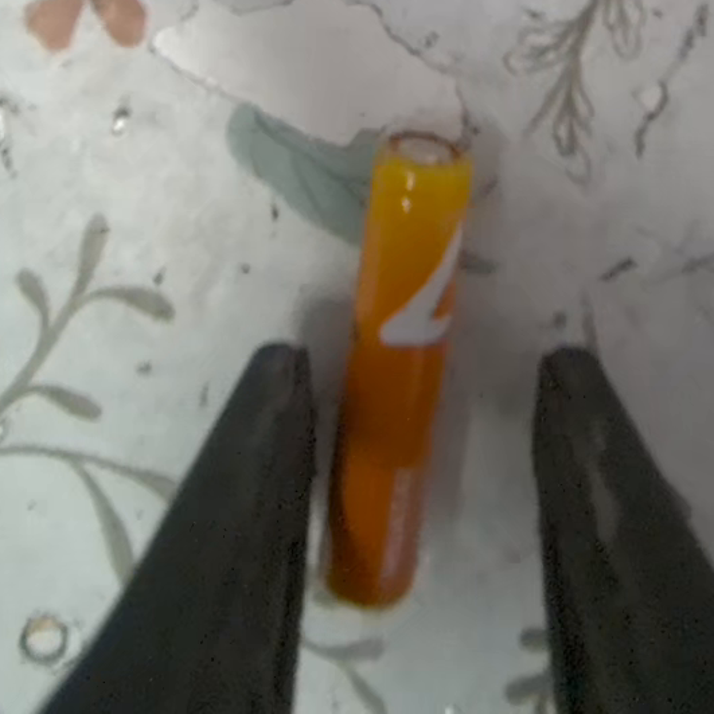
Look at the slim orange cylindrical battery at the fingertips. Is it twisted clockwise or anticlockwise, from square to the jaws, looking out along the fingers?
Clockwise.
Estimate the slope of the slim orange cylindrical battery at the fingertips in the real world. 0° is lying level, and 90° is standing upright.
1°.
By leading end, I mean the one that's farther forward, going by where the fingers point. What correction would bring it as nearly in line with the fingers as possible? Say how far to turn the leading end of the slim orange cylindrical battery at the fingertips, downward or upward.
Turn it down by 68°.
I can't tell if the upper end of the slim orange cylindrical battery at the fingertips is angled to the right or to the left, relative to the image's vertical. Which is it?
Right.
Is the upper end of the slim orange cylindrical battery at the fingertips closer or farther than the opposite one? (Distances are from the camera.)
Closer.
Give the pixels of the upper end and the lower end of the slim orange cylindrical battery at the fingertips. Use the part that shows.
x=432, y=135 and x=361, y=605
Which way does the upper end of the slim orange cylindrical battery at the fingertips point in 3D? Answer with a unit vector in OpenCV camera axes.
[0.13, -0.85, -0.51]
